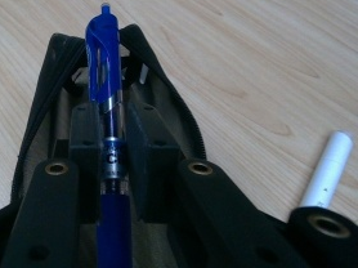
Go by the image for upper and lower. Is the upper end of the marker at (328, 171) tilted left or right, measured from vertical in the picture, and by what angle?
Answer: right by 24 degrees
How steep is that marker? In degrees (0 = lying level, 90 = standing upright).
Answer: 0 degrees
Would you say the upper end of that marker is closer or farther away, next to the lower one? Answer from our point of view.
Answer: farther away
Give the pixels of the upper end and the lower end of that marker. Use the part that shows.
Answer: (346, 132) and (311, 210)
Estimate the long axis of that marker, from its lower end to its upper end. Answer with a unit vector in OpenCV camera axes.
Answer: x=0.51, y=-0.71, z=0.49
